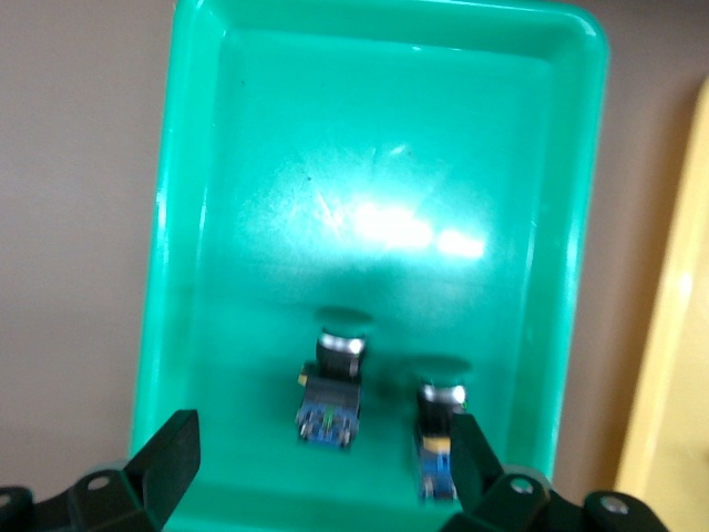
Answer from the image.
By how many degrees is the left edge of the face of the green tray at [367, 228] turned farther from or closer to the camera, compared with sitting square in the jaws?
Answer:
farther by 2 degrees
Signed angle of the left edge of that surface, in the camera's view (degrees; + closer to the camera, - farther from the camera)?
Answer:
-1
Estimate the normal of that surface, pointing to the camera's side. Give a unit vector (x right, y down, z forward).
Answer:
[-0.04, 0.03, -1.00]
